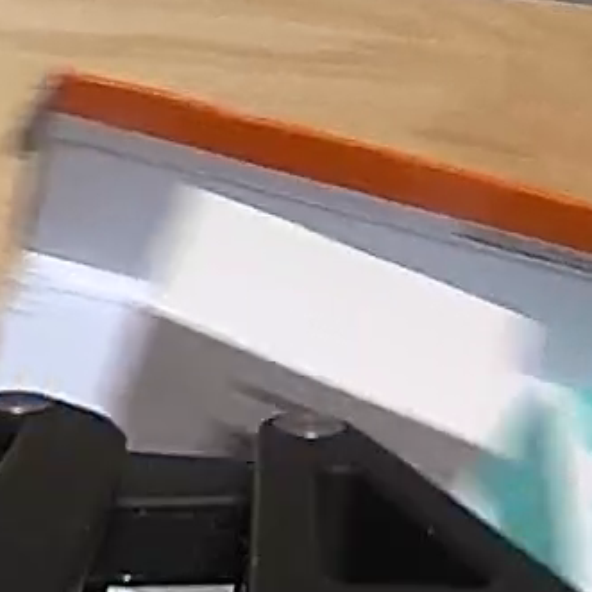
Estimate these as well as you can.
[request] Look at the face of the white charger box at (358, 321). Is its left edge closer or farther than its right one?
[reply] closer
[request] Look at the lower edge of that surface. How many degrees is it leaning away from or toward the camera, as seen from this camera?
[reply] toward the camera by 33 deg
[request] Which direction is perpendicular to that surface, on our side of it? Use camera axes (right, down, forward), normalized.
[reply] x=0.25, y=-0.54, z=-0.81
